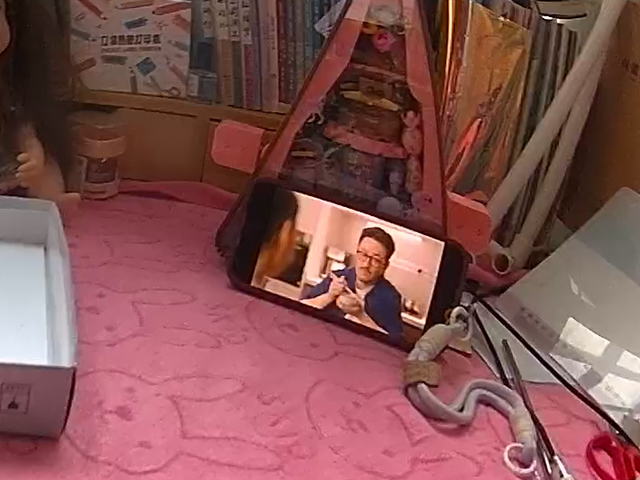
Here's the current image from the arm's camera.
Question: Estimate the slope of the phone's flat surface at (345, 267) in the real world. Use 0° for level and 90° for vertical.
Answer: 65 degrees

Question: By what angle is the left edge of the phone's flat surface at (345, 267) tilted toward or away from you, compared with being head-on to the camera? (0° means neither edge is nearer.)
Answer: 4 degrees toward

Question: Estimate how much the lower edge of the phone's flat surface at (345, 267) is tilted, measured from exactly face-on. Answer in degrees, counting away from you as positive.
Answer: -7

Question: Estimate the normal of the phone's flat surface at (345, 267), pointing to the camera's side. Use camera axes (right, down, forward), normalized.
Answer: [0.02, -0.16, -0.99]

